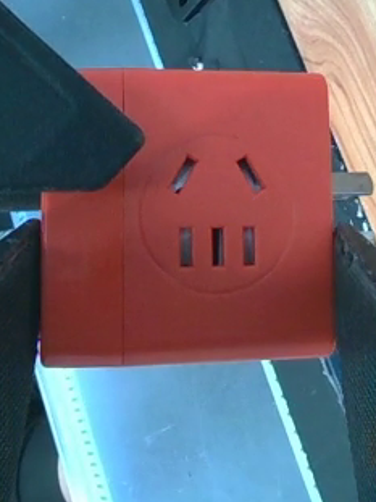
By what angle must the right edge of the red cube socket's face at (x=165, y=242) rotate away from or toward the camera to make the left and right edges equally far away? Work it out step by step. Normal (right, down, forward): (0.05, -0.02, -1.00)
Result: turn it toward the camera by 1 degree
